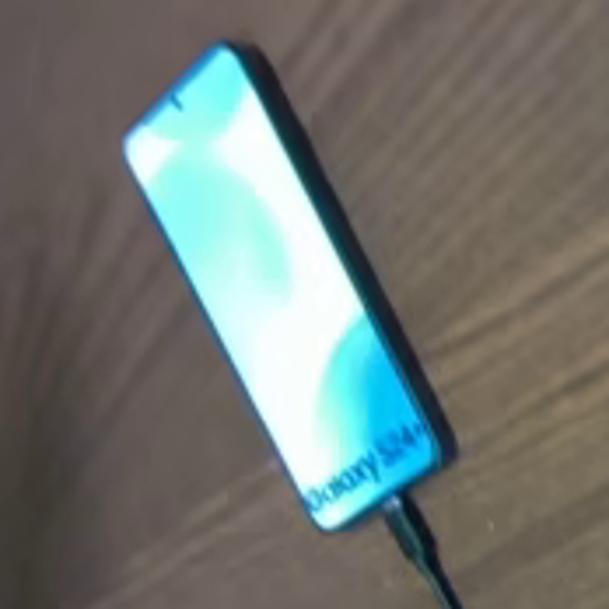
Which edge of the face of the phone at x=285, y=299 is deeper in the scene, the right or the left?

Left

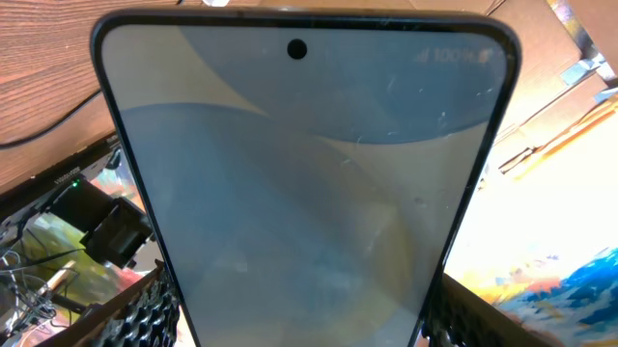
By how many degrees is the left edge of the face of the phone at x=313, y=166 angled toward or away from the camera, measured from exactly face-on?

Away by 2 degrees

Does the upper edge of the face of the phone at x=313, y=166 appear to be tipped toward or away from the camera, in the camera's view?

Toward

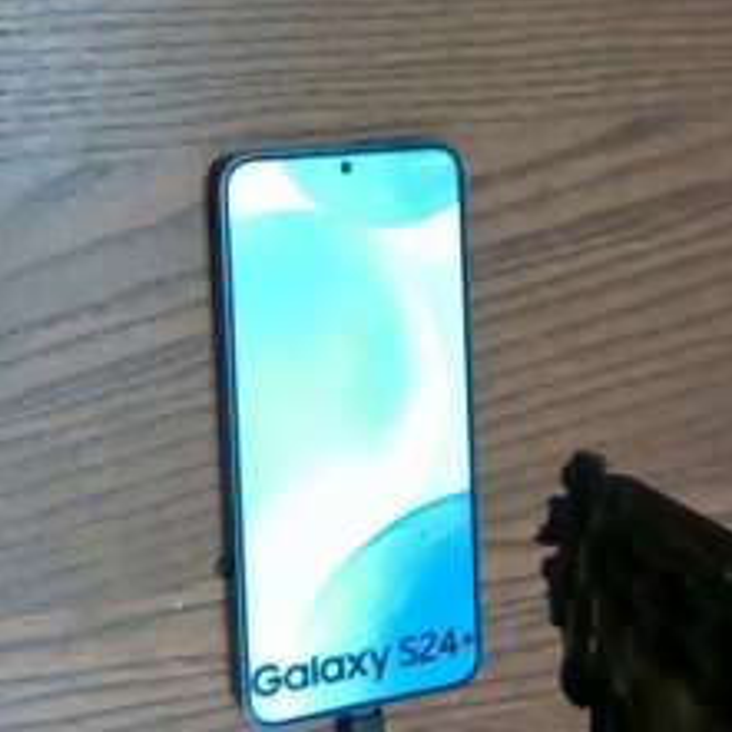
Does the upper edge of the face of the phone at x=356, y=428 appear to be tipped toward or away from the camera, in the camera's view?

Toward

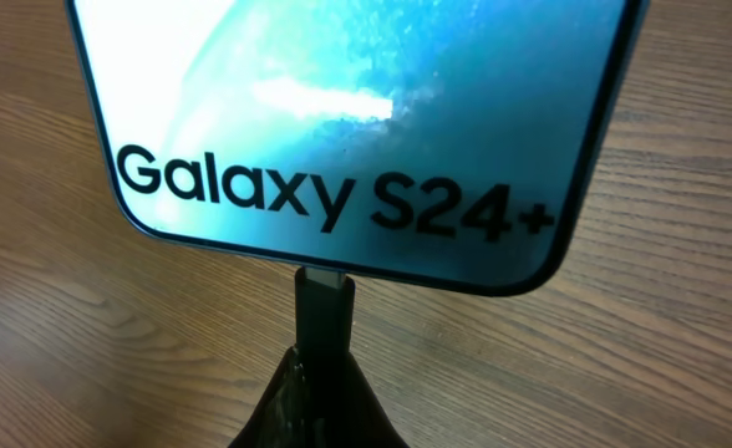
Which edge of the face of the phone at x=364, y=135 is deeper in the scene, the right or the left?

Left

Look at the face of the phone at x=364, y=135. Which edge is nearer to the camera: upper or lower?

Upper

